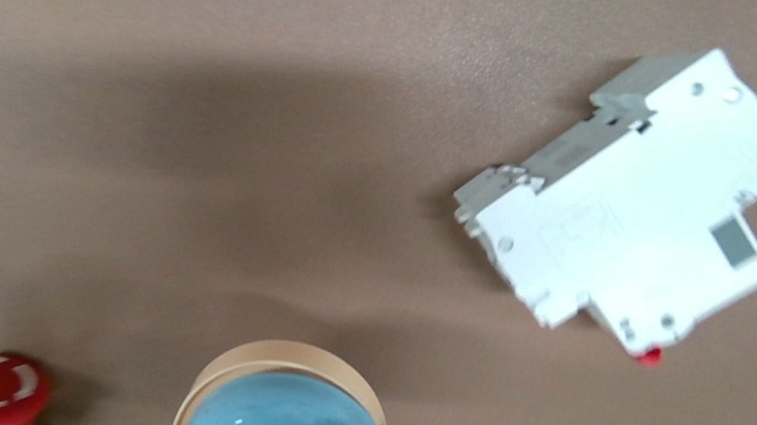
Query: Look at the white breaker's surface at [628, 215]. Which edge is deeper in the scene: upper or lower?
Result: The lower edge.
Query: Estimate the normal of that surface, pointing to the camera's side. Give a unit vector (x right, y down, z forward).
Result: [0.04, 0.22, -0.97]
